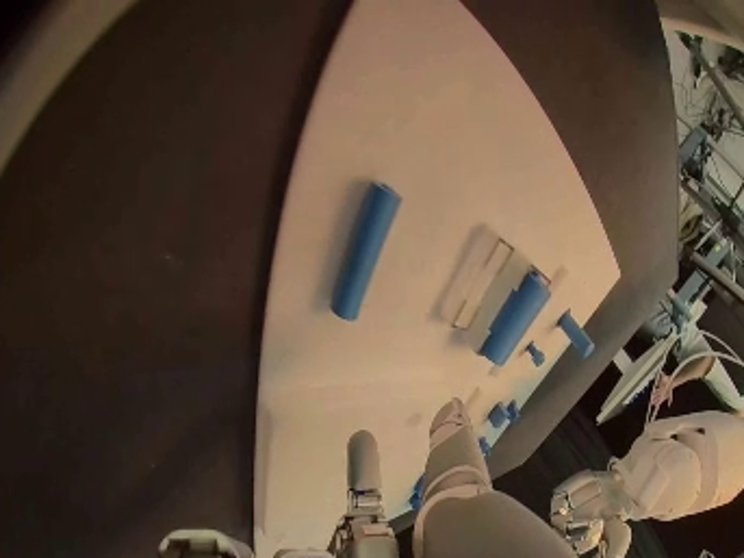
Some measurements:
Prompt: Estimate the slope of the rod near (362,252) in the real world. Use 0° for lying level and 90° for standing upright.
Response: 5 degrees

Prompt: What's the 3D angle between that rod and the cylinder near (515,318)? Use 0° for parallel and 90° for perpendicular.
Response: 9 degrees

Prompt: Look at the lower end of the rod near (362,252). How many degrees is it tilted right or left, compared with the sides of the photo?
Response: Left by 20 degrees

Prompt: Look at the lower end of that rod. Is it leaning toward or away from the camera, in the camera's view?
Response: Away from the camera

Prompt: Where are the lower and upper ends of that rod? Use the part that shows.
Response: (340,317) and (387,186)

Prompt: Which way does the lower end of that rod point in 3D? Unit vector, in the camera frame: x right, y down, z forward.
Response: [-0.39, 0.89, 0.22]

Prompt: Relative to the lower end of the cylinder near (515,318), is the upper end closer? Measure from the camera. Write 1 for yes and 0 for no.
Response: 1

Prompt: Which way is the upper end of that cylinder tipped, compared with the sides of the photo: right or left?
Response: Right

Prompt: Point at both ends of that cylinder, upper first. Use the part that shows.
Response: (544,275) and (488,360)

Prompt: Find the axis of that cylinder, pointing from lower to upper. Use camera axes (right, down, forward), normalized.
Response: [0.36, -0.86, -0.38]

